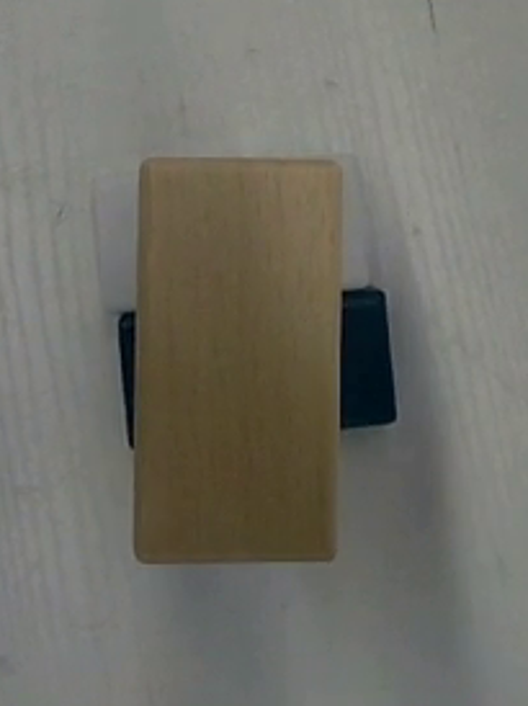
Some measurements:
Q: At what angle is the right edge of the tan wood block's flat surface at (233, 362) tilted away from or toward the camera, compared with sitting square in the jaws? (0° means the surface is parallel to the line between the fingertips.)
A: 4° away from the camera
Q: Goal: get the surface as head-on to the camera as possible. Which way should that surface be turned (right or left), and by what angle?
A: Turn it 1° left
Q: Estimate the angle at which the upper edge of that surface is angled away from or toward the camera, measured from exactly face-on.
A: 8° toward the camera
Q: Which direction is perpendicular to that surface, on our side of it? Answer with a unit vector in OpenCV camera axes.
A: (0.05, 0.12, -0.99)
